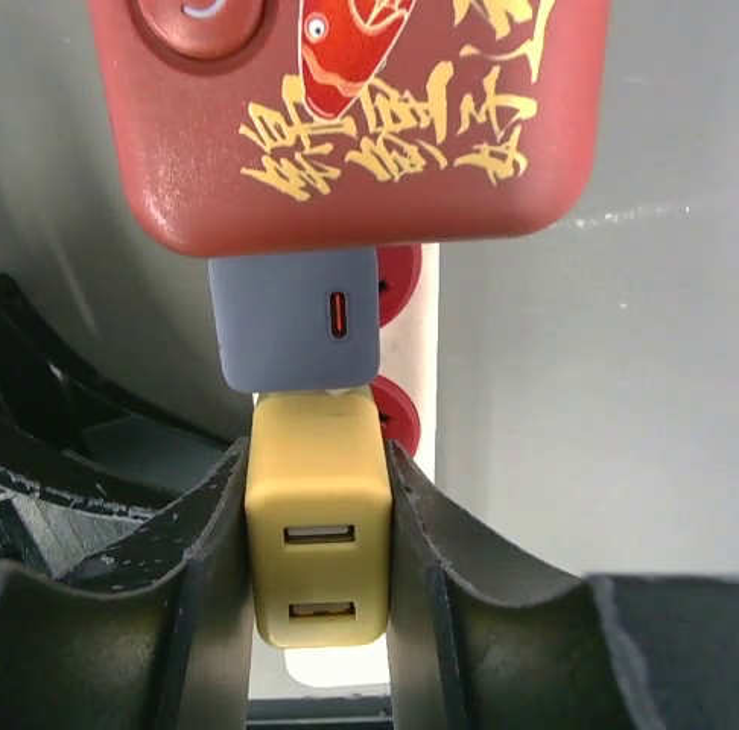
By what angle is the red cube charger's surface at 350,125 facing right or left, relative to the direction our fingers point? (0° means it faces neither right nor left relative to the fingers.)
3 degrees left.
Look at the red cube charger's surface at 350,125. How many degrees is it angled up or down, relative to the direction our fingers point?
27 degrees up.
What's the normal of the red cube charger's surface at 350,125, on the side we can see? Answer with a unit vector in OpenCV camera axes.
x=0.01, y=0.38, z=-0.93
